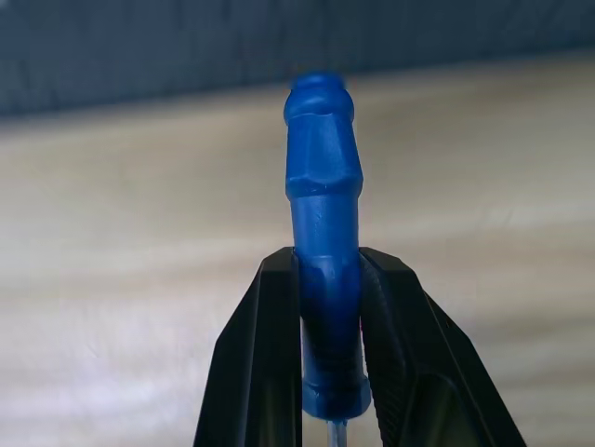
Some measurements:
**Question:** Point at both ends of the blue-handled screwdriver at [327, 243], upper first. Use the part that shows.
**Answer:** [319, 74] and [335, 420]

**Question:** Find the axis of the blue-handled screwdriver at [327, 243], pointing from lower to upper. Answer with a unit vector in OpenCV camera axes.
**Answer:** (-0.04, -0.99, 0.10)

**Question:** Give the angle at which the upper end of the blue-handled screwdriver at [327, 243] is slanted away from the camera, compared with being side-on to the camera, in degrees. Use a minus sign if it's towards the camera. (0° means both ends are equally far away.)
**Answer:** 3

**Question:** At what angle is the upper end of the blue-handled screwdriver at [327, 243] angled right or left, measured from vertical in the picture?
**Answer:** 3° left

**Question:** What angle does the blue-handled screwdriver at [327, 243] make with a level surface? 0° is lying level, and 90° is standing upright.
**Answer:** 17°

